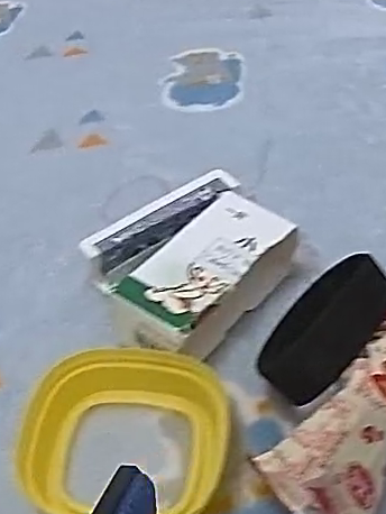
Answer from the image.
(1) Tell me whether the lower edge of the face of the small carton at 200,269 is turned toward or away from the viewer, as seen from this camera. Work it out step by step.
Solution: Normal (right, down, forward): (0.03, -0.72, -0.69)
Result: toward the viewer
